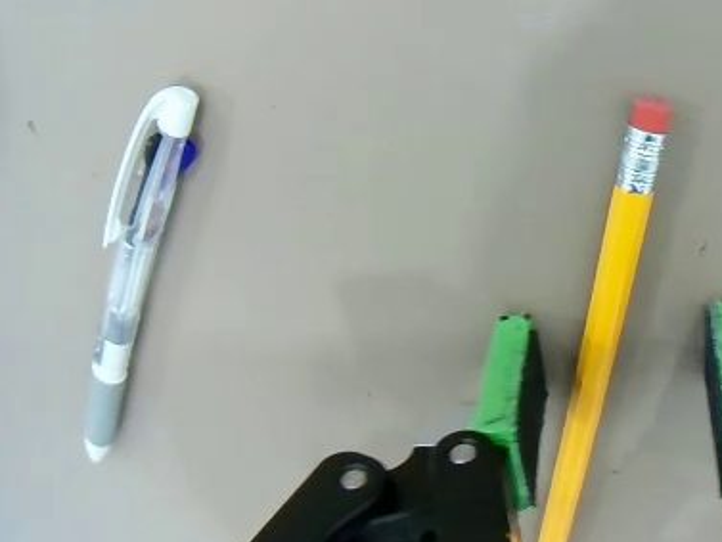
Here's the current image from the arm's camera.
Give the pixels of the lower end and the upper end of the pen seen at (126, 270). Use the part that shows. (101, 462) and (174, 83)
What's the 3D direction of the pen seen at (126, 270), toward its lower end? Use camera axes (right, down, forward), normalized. [-0.36, 0.75, 0.56]
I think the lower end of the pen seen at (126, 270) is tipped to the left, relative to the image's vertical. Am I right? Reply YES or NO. YES
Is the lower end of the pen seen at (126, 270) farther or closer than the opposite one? Farther
